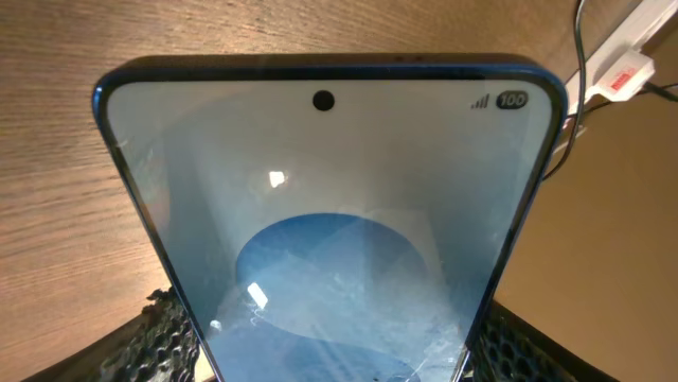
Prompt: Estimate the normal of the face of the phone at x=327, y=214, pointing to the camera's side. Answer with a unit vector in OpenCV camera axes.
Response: [-0.04, 0.52, -0.85]

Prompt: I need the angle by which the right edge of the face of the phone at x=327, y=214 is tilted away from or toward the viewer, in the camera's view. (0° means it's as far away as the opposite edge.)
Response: 5° toward the viewer

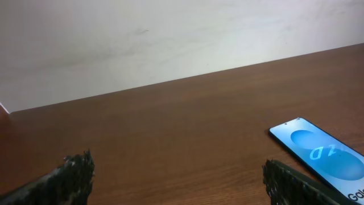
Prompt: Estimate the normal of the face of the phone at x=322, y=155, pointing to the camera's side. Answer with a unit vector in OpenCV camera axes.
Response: [-0.21, -0.85, -0.49]

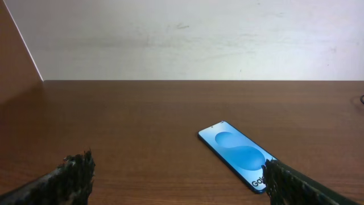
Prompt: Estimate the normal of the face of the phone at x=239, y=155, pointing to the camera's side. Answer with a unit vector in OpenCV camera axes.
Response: [-0.04, -0.87, -0.49]

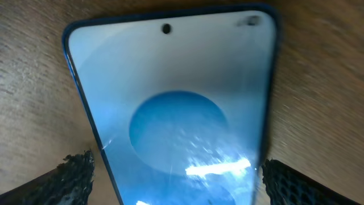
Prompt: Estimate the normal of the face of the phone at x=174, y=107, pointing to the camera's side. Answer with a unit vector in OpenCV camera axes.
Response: [0.01, 0.40, -0.91]

